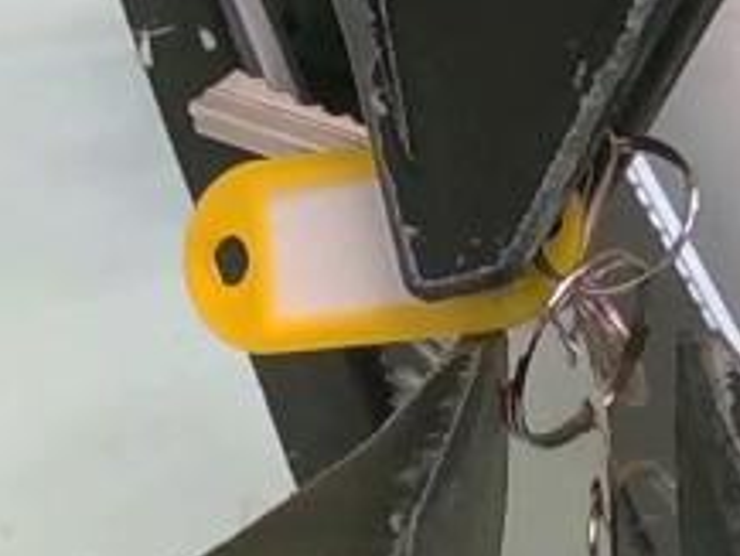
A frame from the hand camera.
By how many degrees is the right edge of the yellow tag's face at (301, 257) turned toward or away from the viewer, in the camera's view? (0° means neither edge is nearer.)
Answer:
33 degrees toward the viewer.
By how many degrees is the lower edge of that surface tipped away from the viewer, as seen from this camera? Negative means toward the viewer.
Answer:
6
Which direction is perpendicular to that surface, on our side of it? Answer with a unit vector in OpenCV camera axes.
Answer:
x=-0.50, y=0.10, z=-0.86
